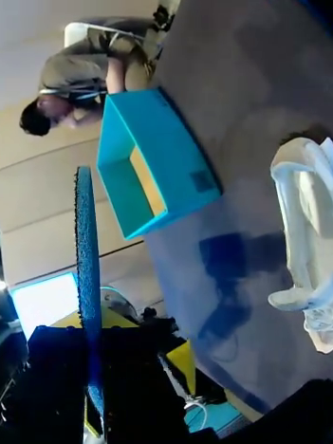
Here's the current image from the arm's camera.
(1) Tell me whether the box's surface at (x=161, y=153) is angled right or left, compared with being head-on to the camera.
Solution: Right.
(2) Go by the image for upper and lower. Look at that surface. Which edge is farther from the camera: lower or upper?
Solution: Upper.
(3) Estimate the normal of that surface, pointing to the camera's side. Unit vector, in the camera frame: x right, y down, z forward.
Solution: (0.40, -0.22, -0.89)
